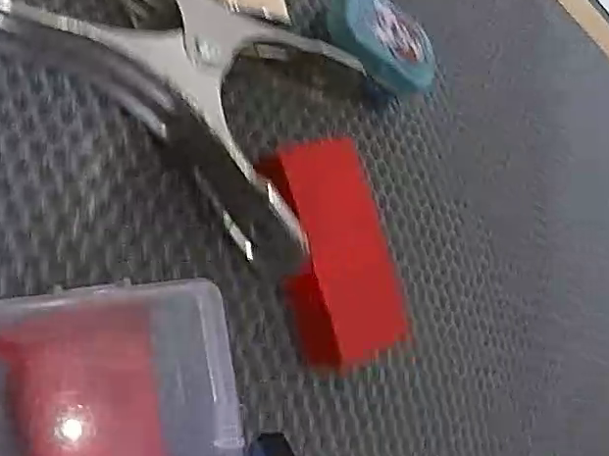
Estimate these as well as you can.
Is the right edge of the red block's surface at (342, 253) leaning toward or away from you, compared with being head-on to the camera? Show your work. Normal (right, down, forward): [0.62, -0.17, -0.76]
Result: Away.
